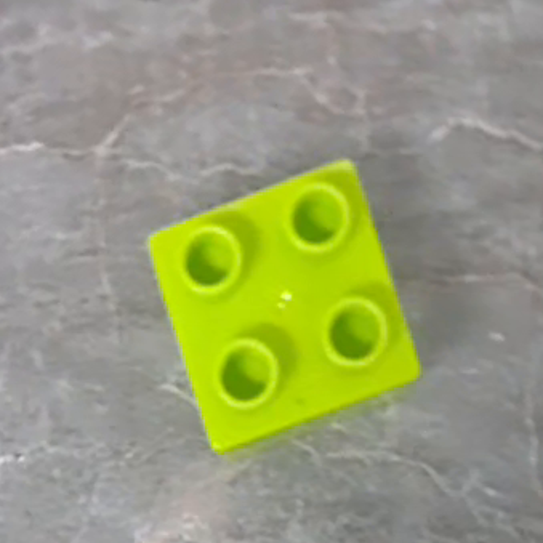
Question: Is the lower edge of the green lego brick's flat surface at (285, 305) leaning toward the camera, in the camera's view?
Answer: Yes.

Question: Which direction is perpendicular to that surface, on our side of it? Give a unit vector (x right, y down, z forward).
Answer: (-0.04, -0.23, -0.97)

